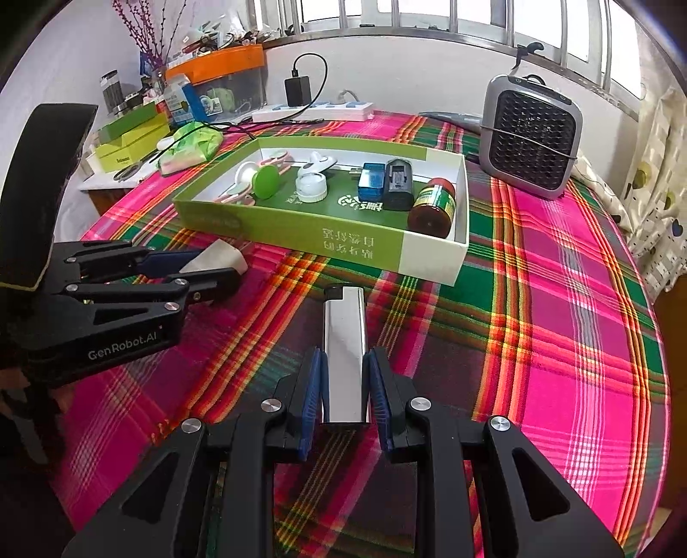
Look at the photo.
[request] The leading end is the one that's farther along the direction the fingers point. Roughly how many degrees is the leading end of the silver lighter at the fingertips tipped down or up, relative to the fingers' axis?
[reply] 39° up
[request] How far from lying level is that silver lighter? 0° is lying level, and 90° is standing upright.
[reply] 3°
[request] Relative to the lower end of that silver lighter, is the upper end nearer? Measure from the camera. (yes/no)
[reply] no
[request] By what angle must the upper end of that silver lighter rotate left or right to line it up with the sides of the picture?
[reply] 0°
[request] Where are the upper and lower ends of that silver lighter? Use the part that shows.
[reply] x=344, y=283 and x=345, y=424
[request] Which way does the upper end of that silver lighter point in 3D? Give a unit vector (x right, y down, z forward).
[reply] (-0.01, -0.78, 0.62)
